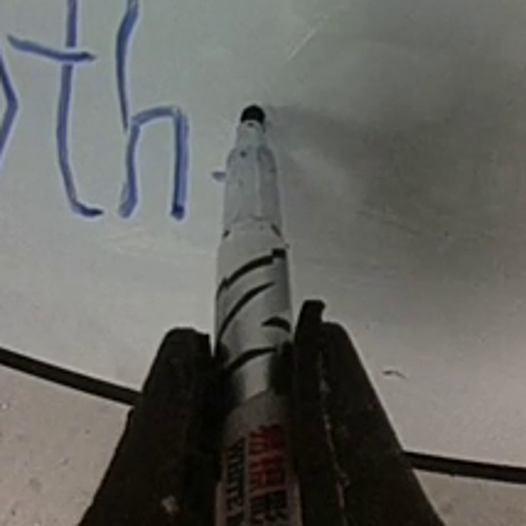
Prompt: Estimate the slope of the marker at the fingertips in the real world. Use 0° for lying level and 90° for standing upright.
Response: 36 deg

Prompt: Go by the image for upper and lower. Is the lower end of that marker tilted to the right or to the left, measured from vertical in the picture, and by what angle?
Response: 1 deg right

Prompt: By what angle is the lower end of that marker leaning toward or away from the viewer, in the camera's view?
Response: 51 deg toward

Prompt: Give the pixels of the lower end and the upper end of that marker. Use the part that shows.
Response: (257,525) and (250,106)

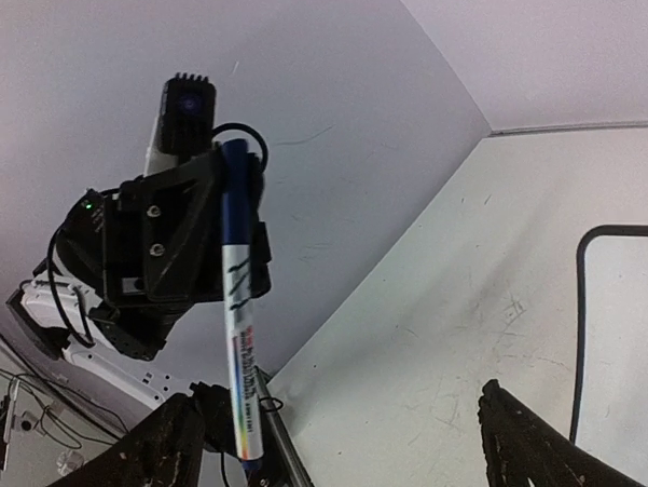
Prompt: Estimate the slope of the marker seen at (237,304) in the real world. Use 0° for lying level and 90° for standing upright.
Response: 40 deg

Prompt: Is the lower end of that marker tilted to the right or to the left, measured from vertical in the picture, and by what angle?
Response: 2 deg right

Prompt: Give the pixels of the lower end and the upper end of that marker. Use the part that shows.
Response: (250,469) and (238,139)

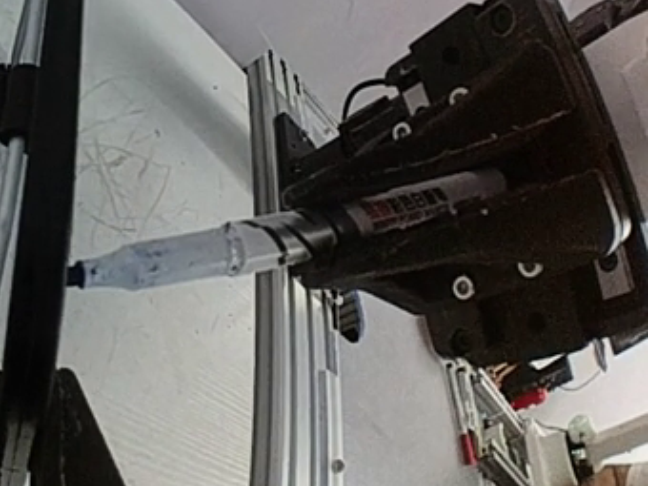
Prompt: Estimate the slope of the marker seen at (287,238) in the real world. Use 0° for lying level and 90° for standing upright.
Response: 29 deg

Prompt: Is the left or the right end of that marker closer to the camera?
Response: left

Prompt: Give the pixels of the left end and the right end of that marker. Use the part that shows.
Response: (67,281) and (504,177)

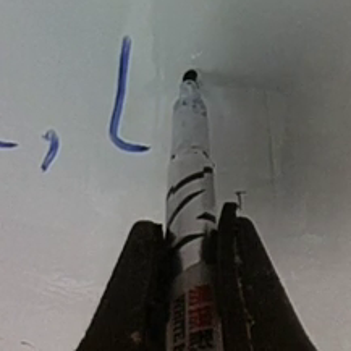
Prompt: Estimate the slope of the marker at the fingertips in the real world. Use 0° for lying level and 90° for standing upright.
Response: 36 deg

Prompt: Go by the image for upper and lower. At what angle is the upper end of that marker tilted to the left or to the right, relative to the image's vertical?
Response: 1 deg left

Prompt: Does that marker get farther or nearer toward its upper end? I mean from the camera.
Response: farther

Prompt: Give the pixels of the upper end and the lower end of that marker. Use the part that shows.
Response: (190,70) and (192,350)

